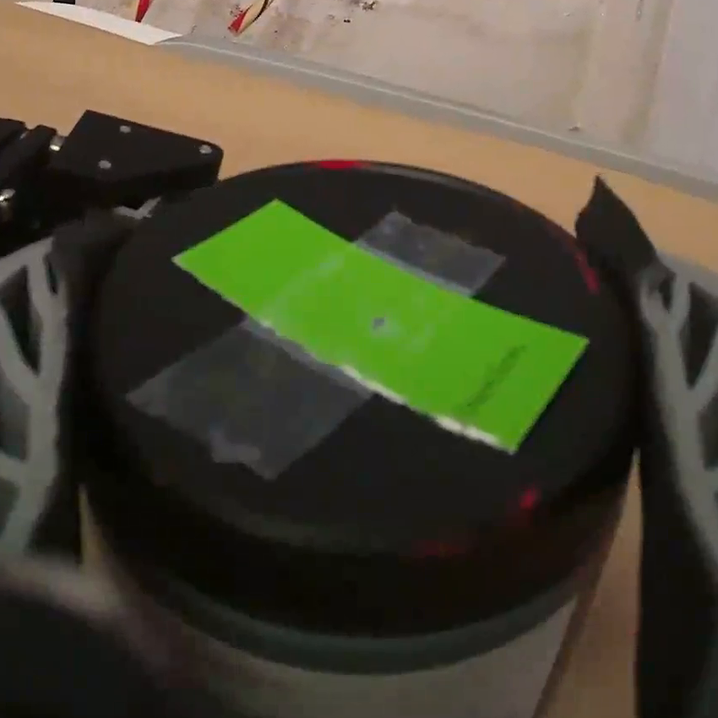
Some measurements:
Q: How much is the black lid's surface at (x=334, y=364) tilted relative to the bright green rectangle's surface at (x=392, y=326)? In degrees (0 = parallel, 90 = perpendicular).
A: 1 deg
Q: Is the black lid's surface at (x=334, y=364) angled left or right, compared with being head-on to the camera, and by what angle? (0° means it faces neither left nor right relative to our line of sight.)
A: right by 1 deg
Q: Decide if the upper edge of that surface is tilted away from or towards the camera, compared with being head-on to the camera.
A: away from the camera
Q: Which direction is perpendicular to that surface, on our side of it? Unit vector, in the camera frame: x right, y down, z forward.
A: (0.03, -0.64, -0.77)
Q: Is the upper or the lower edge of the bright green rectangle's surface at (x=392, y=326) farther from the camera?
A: the upper edge
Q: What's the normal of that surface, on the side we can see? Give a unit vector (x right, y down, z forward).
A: (0.02, -0.65, -0.76)
